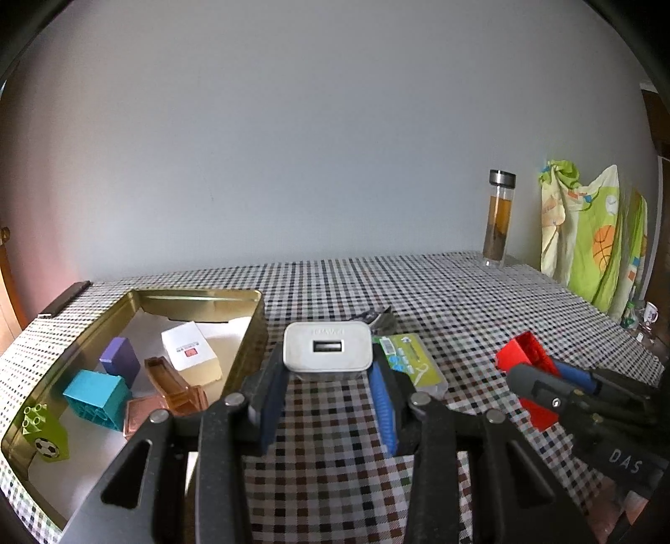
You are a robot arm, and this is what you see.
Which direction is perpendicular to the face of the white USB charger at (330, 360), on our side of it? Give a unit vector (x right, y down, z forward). x=0.02, y=-0.52, z=-0.86
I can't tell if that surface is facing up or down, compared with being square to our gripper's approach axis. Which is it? Up.
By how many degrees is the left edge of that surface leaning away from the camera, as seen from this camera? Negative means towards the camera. -1
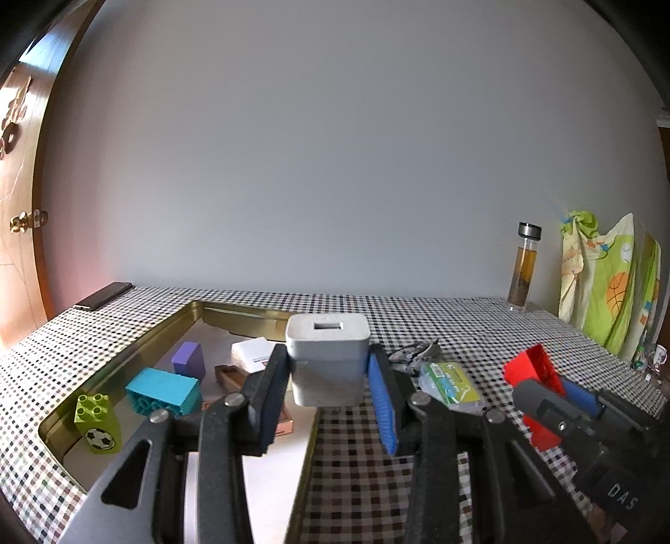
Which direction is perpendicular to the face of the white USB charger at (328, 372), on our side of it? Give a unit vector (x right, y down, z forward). x=0.04, y=0.42, z=-0.91
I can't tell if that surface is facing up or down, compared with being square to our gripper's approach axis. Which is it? Down.
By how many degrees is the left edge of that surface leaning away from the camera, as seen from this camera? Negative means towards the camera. -1
